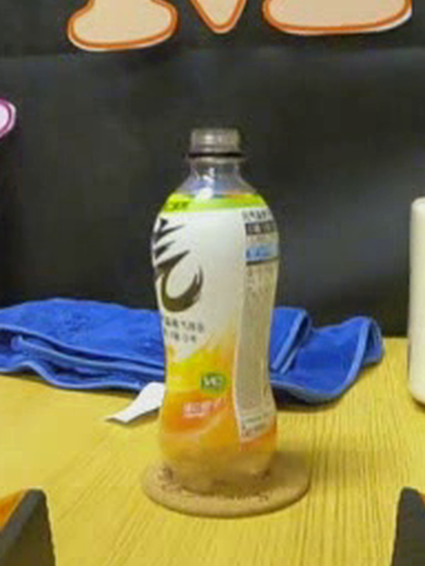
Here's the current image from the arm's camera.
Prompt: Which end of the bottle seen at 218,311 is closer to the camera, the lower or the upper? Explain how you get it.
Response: Ends: lower 224,494; upper 214,129
Axis, upper to lower (right, down, forward): (0.02, 0.99, 0.13)
Result: upper

